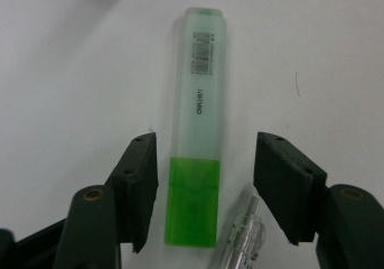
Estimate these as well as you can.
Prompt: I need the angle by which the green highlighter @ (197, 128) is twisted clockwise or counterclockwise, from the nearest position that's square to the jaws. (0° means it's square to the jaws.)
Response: CW by 4 degrees

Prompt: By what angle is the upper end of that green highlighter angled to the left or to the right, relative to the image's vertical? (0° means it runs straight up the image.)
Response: Right by 3 degrees

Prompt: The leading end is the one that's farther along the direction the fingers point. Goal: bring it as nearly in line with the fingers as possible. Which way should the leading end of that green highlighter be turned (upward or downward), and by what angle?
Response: Turn it down by 63 degrees

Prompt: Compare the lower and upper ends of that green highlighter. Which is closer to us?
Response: Lower

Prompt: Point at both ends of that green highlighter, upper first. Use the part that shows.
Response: (203, 8) and (190, 246)

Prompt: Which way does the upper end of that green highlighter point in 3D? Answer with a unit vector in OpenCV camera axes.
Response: [0.06, -0.98, 0.17]

